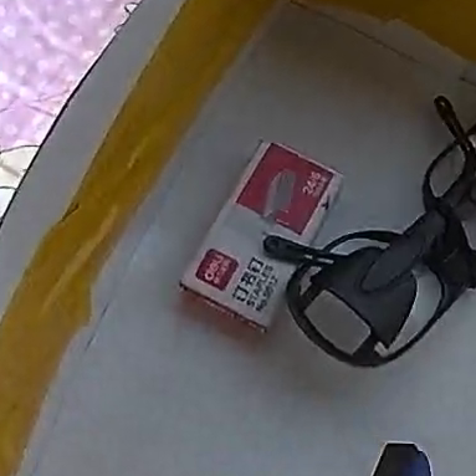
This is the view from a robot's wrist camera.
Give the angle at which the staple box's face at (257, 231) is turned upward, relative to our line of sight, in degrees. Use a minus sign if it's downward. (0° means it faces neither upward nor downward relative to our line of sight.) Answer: 21
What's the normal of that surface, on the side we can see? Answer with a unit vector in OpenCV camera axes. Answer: x=0.01, y=-0.36, z=-0.93
